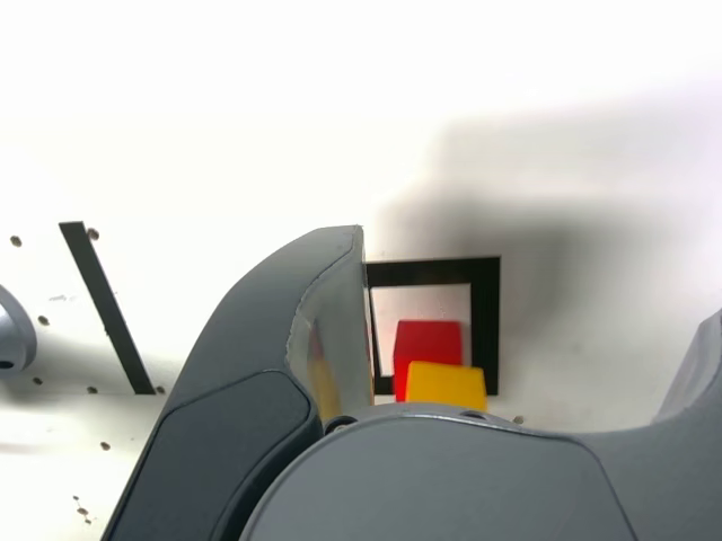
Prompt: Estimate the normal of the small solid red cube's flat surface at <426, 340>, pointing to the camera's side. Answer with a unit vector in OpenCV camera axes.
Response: [-0.06, -0.88, -0.47]

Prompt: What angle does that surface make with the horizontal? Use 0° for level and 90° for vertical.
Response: 88°

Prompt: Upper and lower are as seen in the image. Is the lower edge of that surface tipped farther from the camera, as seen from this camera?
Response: No

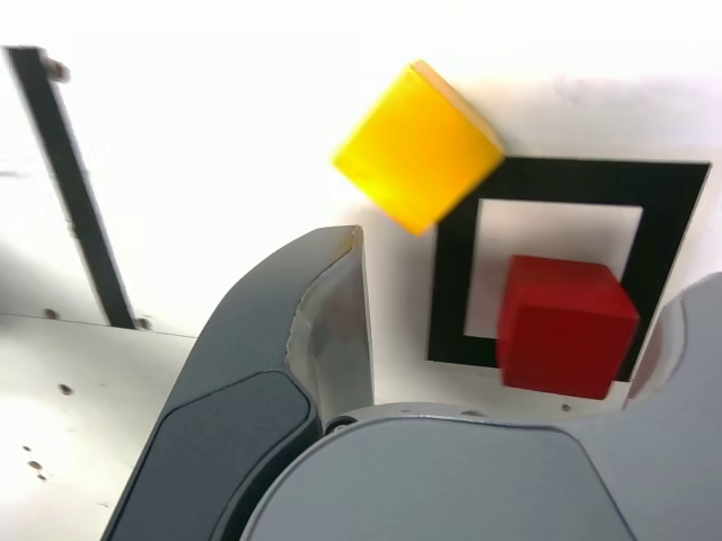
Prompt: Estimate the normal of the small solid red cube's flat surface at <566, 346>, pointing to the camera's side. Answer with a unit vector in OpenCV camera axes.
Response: [-0.22, 0.43, -0.87]

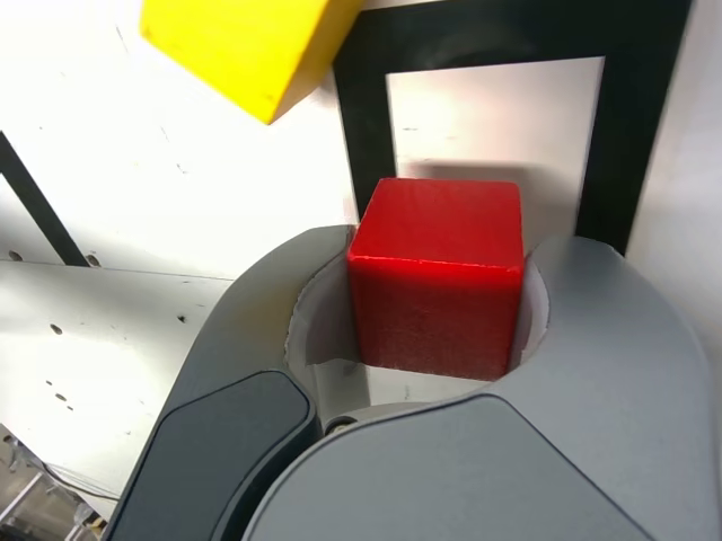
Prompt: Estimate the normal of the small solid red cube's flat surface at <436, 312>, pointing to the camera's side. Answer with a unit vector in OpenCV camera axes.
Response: [-0.25, 0.56, -0.79]

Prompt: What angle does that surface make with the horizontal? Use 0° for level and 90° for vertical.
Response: 4°

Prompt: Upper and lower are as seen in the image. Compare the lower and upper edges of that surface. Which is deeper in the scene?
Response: Lower

